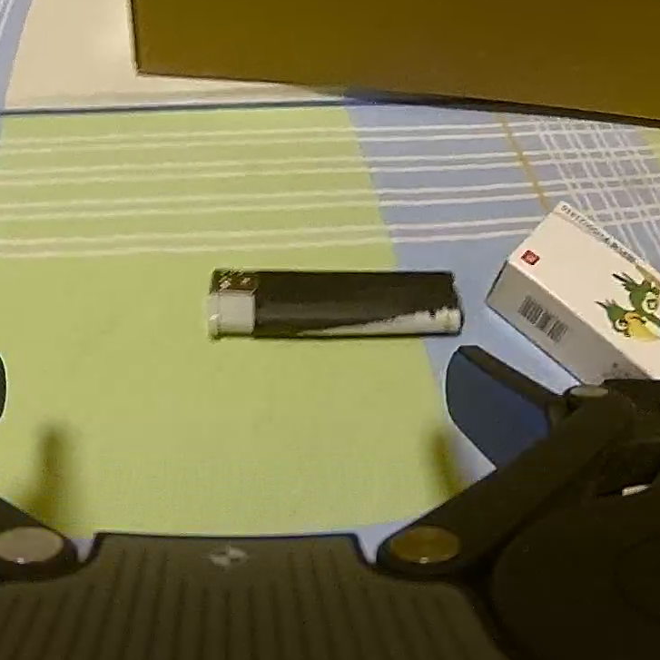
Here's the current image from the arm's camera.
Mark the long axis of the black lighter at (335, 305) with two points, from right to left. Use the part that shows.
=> (462, 304) and (207, 304)
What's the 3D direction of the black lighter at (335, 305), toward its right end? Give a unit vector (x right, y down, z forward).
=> (0.98, 0.00, 0.19)
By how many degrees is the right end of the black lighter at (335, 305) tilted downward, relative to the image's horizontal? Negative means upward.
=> 0
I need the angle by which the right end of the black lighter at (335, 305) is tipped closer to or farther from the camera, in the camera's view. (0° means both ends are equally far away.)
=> Farther by 12°
